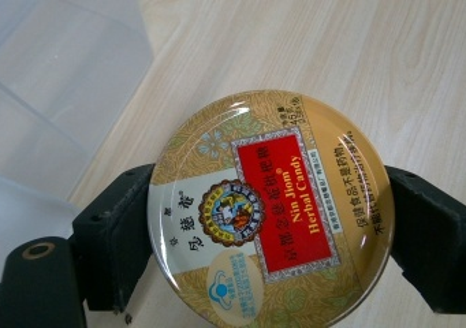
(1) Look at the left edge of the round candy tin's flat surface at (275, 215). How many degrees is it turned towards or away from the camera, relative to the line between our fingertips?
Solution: towards the camera by 1°
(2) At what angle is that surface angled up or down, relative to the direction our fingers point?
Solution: up by 28°
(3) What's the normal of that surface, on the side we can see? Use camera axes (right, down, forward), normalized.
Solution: [-0.01, -0.18, -0.98]
